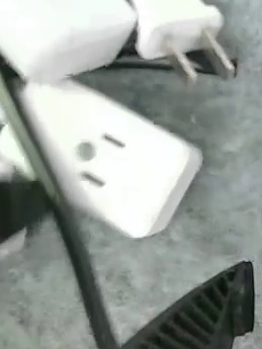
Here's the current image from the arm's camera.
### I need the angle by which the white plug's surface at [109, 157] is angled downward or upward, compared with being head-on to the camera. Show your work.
Normal (right, down, forward): [-0.44, -0.03, -0.90]
Result: Up by 4°

